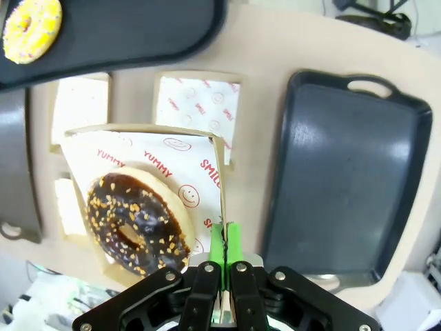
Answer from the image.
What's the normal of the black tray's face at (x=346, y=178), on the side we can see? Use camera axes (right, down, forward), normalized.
x=-0.06, y=0.27, z=-0.96
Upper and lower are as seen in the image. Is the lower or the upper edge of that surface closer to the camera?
Upper
